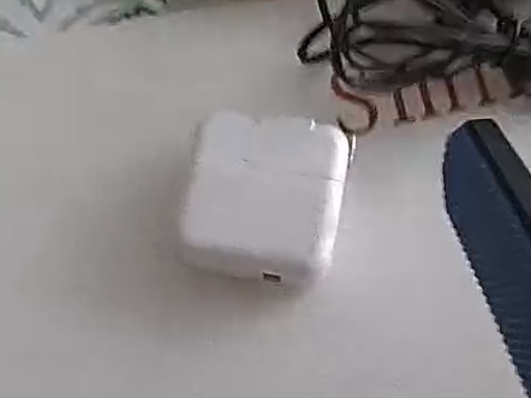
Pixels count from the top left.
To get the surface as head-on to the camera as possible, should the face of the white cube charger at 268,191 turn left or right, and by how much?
Turn it right by 3°.

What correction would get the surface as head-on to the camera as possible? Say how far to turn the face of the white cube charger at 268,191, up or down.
Turn it down by 15°.

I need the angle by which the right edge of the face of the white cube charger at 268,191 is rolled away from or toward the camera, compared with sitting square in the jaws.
Toward by 8°.

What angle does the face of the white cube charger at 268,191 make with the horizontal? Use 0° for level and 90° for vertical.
2°.

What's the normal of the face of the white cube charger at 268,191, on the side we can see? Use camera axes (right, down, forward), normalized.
[-0.06, -0.25, -0.97]

